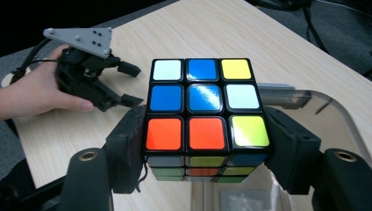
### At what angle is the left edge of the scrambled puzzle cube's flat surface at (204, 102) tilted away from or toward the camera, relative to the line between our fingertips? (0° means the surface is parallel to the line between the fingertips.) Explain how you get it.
Normal (right, down, forward): [0.00, -0.54, -0.84]
Line between the fingertips: [1.00, 0.01, 0.01]
Result: 0 deg.

